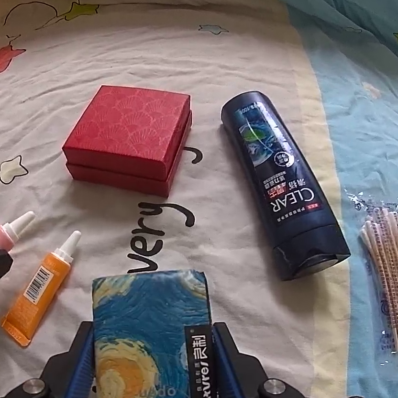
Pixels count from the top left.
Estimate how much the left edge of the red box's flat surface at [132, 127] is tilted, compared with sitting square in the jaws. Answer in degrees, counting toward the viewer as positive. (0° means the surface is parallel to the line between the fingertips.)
-4
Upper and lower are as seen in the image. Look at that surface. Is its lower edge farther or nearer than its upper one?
nearer
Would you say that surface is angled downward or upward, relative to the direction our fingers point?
upward
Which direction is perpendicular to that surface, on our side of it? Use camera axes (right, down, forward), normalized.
[0.07, -0.51, -0.86]
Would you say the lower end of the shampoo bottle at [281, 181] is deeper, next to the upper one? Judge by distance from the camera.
nope
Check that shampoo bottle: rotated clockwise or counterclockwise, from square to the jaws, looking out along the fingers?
counterclockwise
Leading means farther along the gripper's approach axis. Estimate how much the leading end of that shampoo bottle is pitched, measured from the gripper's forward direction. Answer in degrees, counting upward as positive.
53
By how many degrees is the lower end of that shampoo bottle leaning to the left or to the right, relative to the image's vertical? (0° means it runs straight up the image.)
to the right by 24 degrees
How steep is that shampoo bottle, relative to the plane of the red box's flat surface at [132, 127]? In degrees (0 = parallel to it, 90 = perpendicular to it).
2 degrees
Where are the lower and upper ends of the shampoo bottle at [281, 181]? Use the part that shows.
[316, 272] and [236, 95]
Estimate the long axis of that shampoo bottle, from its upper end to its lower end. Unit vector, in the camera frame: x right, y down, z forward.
[0.24, 0.83, -0.51]
